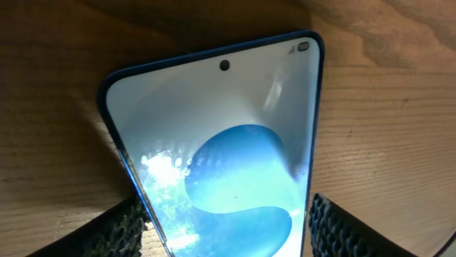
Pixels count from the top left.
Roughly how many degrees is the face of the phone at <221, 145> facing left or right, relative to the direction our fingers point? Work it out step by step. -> Normal (right, down, forward): x=0.29, y=0.40, z=-0.87
Fingers: x=0.01, y=-0.44, z=0.90
Result: Right by 17°
